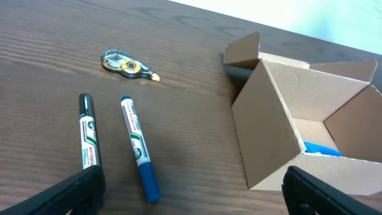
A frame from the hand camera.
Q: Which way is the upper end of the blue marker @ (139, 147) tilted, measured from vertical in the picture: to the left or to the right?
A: Left
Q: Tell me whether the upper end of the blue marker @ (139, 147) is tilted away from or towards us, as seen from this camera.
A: Away
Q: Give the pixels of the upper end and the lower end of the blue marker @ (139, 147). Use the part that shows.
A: (125, 95) and (155, 202)
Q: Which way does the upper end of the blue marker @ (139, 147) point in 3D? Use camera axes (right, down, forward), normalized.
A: [-0.38, -0.77, 0.51]
